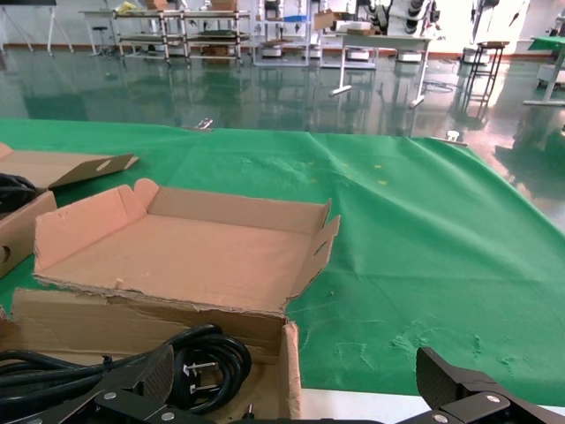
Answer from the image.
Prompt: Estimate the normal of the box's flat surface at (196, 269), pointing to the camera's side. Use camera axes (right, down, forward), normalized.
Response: (0.04, -0.94, -0.34)

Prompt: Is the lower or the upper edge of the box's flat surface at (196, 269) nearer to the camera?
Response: lower

